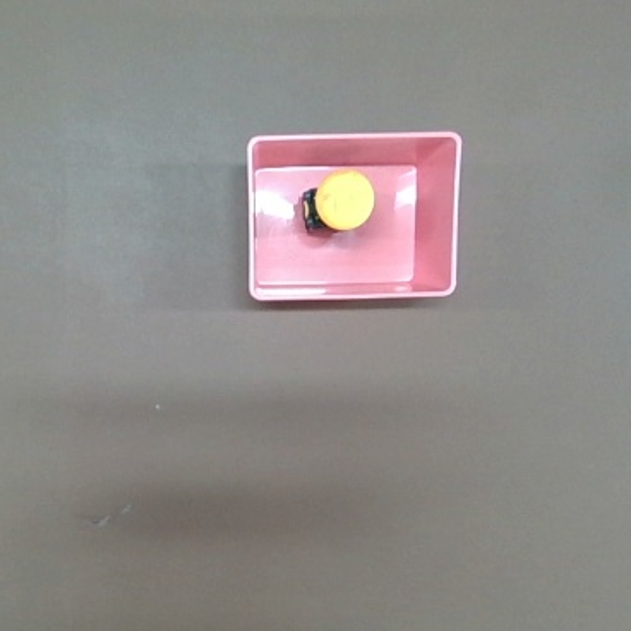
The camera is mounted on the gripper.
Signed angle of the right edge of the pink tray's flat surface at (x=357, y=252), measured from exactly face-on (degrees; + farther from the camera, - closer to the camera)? 13
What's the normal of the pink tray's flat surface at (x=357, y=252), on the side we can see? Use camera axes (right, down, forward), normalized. (0.17, 0.06, -0.98)
